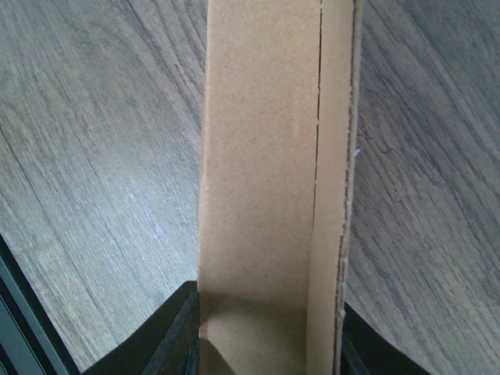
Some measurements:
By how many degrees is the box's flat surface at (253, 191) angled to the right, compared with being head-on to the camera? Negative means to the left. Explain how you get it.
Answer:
Normal (right, down, forward): [-0.06, 0.09, -0.99]
Result: -3
